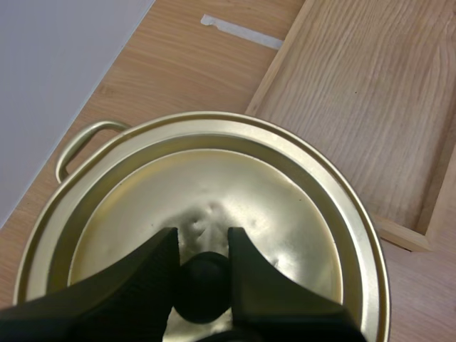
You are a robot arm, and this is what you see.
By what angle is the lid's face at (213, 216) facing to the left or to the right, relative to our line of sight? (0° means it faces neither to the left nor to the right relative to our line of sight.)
5° to the left.
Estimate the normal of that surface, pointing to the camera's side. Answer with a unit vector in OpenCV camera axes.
[-0.04, -0.16, -0.99]
